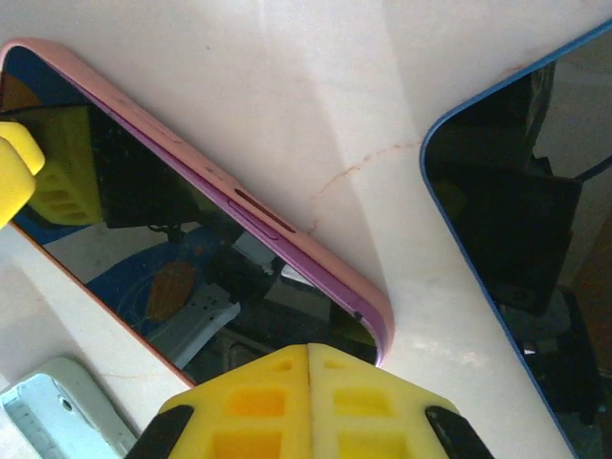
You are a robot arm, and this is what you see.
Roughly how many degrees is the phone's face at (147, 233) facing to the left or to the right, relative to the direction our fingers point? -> 19° to the left
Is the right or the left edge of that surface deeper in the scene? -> the left edge
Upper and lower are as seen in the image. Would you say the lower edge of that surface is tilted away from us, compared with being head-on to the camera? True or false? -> true
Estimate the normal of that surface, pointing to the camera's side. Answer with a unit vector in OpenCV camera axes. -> [-0.33, 0.36, -0.87]
